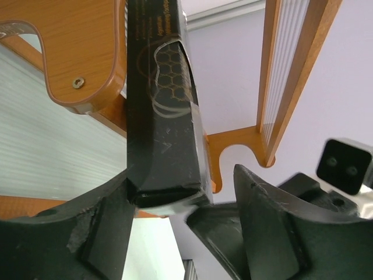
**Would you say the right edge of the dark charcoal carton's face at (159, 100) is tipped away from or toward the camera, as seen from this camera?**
Toward

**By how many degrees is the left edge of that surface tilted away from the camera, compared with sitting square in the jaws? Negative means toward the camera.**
9

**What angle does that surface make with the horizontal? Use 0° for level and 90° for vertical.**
87 degrees

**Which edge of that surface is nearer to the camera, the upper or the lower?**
Lower

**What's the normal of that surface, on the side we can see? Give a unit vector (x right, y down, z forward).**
[-0.18, -0.28, -0.94]

